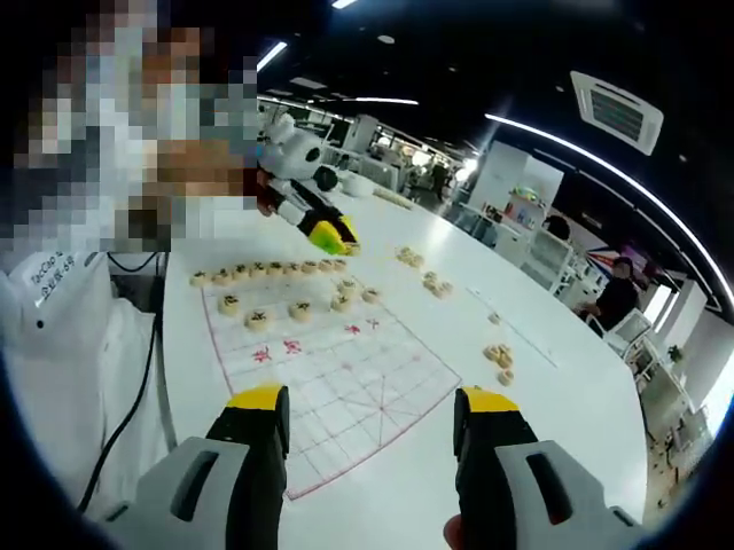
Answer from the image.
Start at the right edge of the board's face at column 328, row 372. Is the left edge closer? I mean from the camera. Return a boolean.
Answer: true
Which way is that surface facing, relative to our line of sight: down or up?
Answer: up
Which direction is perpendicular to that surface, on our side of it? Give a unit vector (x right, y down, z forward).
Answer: (0.31, -0.82, -0.47)
